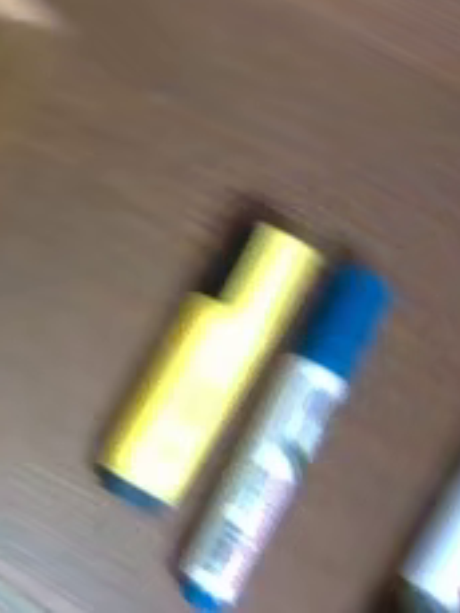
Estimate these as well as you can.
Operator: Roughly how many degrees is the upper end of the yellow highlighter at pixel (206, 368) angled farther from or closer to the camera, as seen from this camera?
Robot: farther by 4 degrees
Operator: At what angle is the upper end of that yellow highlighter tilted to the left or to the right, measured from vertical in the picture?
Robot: right by 34 degrees
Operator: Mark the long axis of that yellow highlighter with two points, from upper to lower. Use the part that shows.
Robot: (294, 235) and (120, 498)
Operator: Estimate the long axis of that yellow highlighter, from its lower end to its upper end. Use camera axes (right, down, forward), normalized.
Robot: x=0.51, y=-0.85, z=0.13
